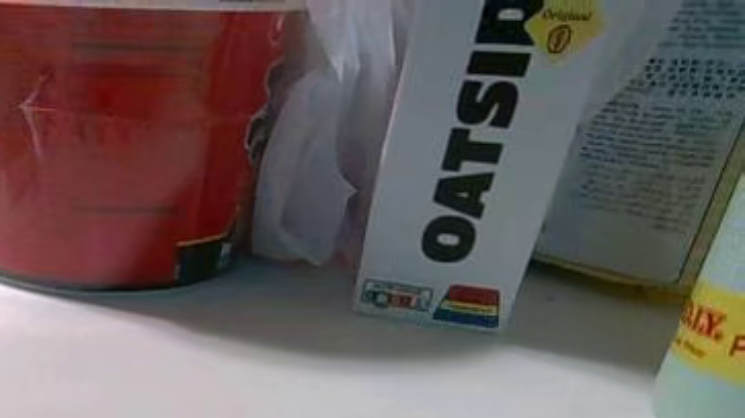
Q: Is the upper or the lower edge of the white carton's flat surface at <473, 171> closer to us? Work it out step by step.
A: Normal (right, down, forward): (-0.10, 0.34, -0.93)
Result: upper
